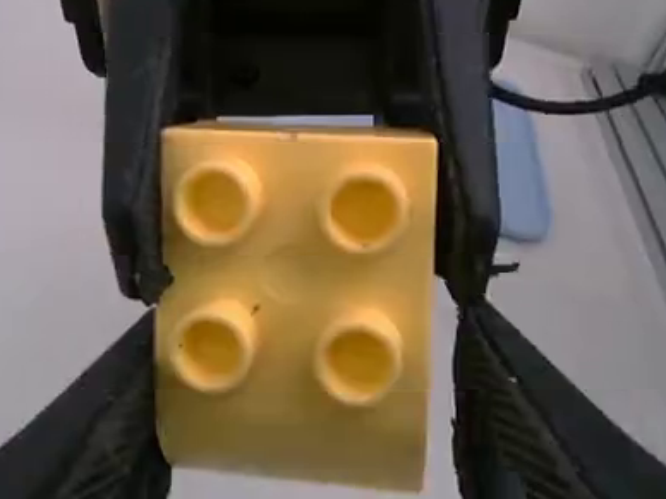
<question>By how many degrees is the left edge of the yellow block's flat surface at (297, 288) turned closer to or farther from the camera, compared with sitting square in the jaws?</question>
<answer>Farther from the camera by 6°</answer>
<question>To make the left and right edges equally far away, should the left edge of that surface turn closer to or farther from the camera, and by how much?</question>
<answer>Turn it closer to the camera by 8°</answer>
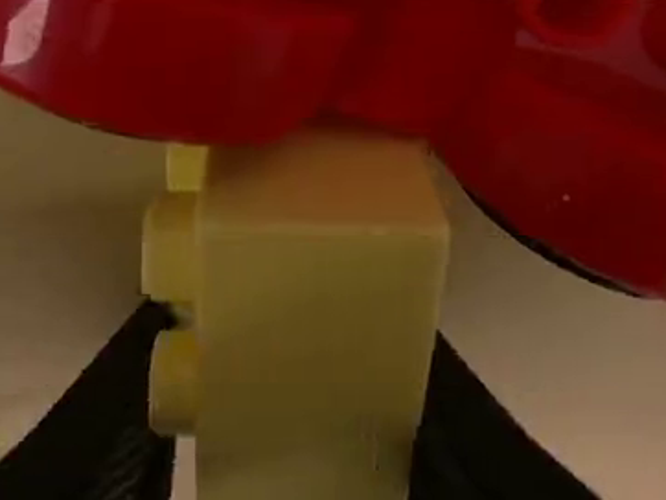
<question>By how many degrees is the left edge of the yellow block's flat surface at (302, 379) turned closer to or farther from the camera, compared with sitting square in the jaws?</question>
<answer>Closer to the camera by 1°</answer>
